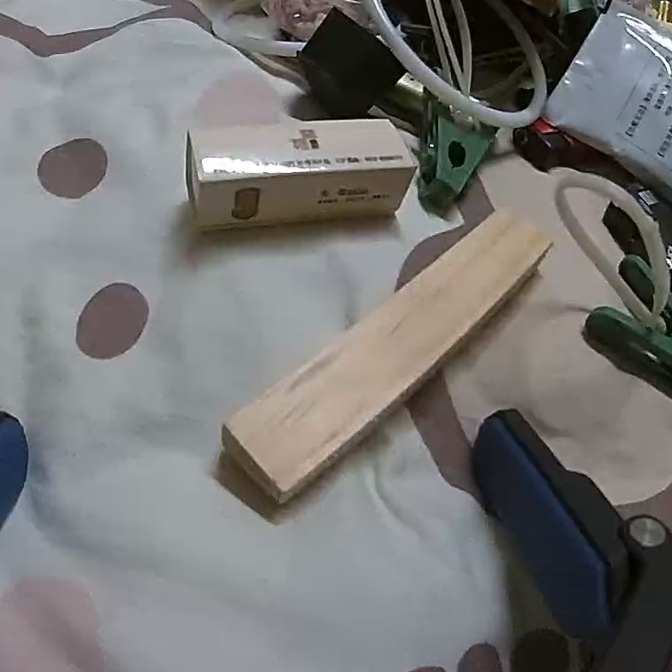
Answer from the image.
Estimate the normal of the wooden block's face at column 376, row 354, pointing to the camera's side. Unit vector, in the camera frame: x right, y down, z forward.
(0.17, -0.52, -0.84)
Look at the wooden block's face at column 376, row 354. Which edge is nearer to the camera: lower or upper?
Lower
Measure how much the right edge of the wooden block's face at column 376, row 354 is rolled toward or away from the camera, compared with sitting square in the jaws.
Away by 2°
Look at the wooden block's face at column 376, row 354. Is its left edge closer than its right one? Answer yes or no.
Yes
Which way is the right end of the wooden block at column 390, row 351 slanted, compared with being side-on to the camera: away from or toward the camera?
Away
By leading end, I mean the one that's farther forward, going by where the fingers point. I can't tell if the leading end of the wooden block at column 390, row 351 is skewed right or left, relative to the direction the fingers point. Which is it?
Right
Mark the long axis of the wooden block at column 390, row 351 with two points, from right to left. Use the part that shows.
column 533, row 221 and column 238, row 471
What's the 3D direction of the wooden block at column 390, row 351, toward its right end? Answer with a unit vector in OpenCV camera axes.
(0.70, -0.53, 0.48)
